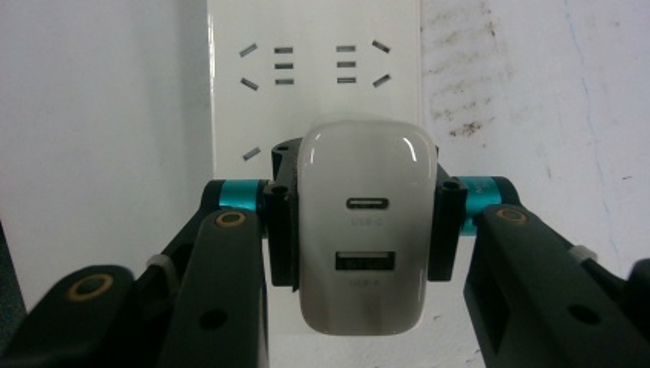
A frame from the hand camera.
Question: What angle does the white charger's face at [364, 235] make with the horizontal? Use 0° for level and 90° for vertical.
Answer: 9°

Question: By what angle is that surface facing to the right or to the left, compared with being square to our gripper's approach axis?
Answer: to the left by 3°

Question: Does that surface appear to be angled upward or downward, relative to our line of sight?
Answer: downward

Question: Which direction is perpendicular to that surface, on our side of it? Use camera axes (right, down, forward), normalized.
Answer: x=-0.04, y=0.19, z=-0.98

